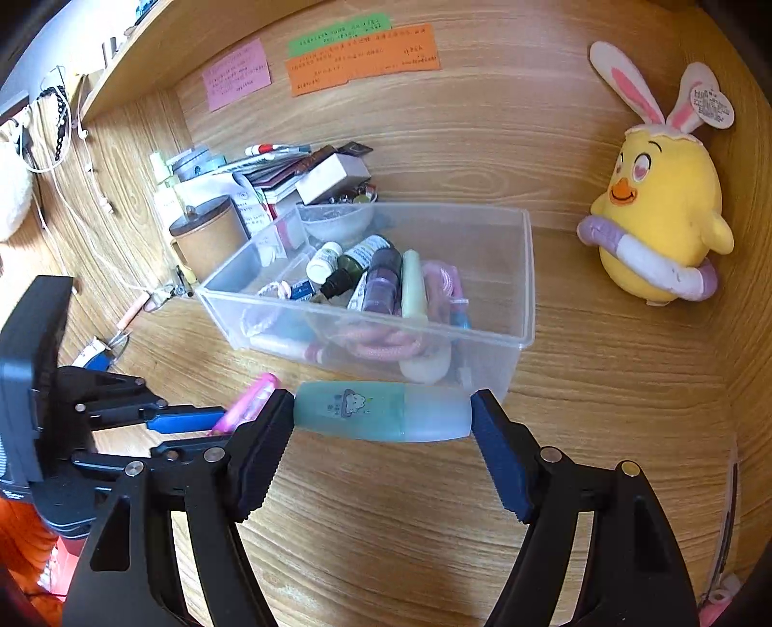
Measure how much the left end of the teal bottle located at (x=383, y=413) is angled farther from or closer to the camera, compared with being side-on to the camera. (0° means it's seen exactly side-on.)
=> Closer by 1°.
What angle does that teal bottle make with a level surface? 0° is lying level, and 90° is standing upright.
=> 11°.
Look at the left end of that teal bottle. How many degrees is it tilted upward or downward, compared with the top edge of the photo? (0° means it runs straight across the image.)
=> Up by 2°.
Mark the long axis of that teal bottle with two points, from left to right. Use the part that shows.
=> (x=294, y=406) and (x=471, y=414)
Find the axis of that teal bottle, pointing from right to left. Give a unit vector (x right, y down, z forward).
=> x=-1.00, y=-0.04, z=0.00
